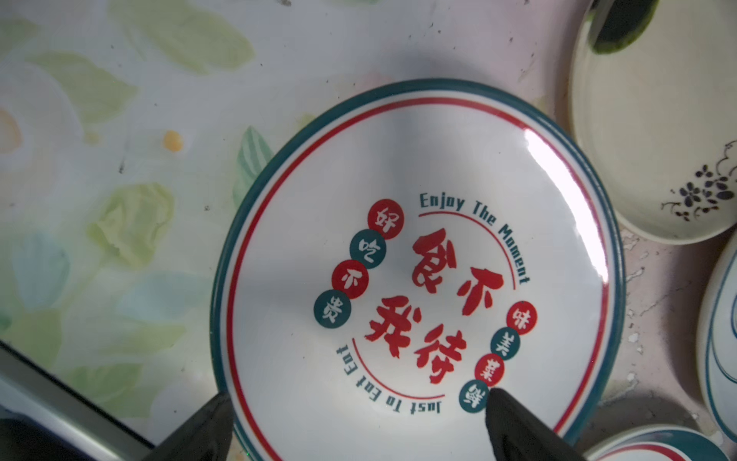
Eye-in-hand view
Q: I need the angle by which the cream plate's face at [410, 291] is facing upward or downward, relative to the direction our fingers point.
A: 20 degrees upward
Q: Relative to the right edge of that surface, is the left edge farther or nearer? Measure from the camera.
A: nearer
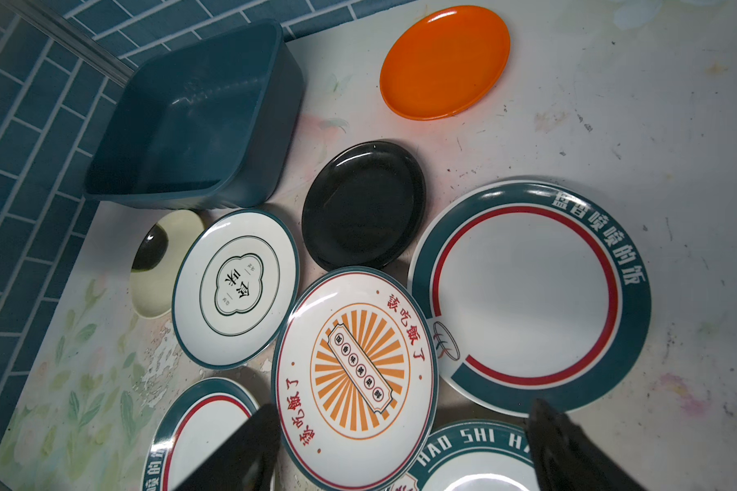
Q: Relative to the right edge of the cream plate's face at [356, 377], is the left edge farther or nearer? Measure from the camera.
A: farther
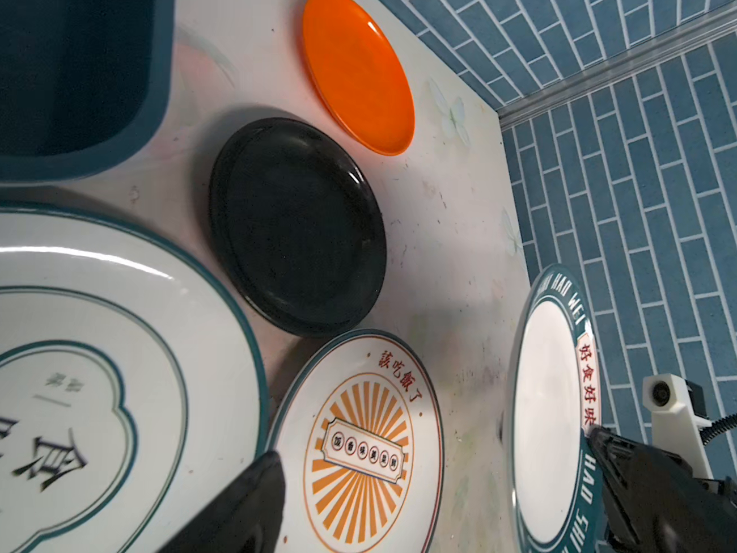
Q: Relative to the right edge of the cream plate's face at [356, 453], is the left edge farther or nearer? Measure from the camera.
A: nearer
